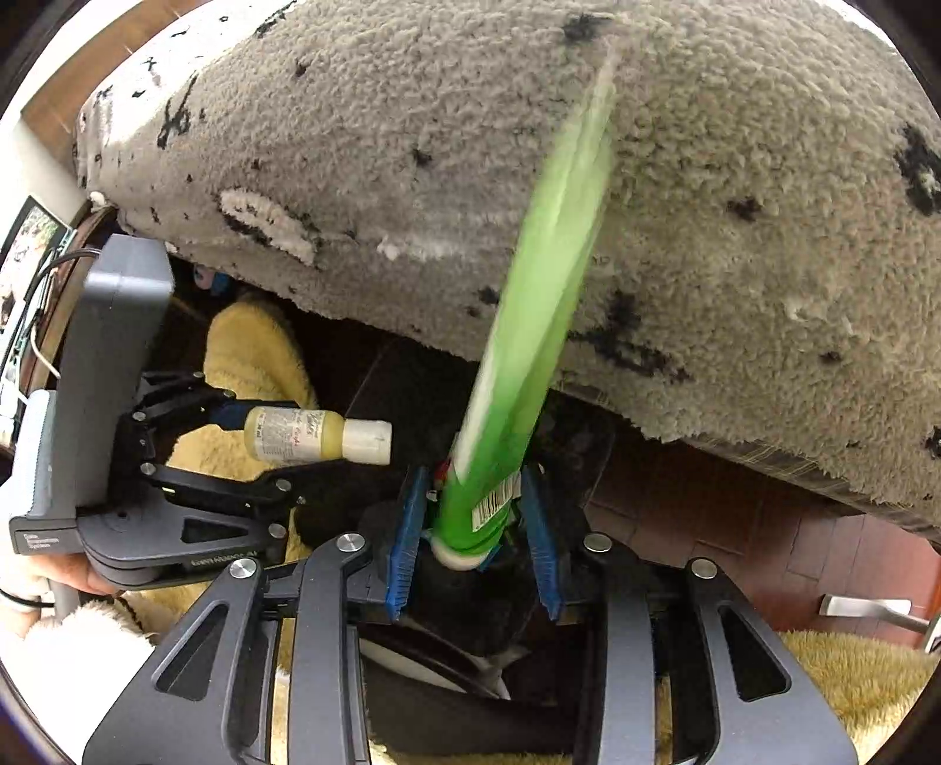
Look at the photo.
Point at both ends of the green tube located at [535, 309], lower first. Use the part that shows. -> [444, 566] and [609, 54]
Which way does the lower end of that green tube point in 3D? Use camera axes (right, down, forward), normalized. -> x=-0.27, y=0.89, z=0.36
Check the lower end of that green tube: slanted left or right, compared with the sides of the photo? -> left
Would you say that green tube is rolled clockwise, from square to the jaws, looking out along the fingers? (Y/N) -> Y
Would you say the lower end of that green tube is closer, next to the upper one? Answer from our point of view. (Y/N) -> N
